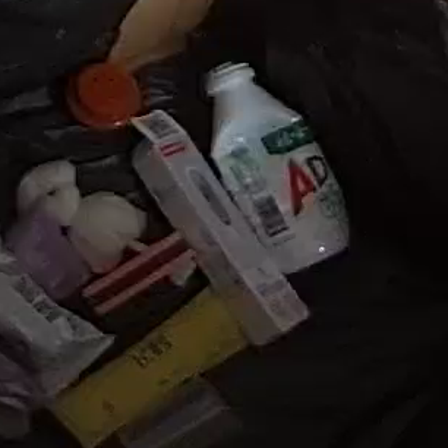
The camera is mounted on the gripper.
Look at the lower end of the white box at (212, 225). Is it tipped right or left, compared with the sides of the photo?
right
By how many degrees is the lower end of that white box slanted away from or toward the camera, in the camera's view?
toward the camera by 8°
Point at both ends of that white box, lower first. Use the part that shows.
(286, 333) and (141, 114)
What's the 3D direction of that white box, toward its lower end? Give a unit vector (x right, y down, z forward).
(0.53, 0.84, -0.14)
